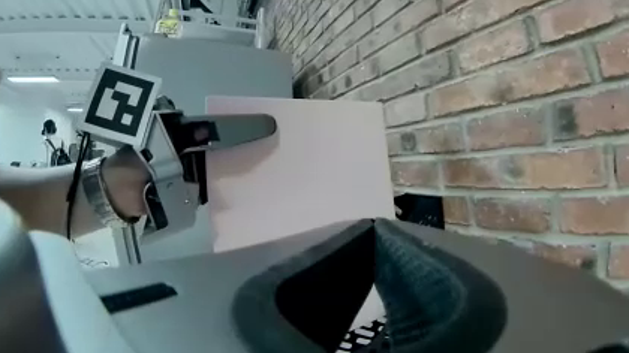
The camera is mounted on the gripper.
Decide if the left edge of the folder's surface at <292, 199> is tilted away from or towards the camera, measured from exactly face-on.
Towards the camera.
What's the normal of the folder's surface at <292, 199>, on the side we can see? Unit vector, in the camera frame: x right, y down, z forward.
x=0.23, y=0.00, z=-0.97
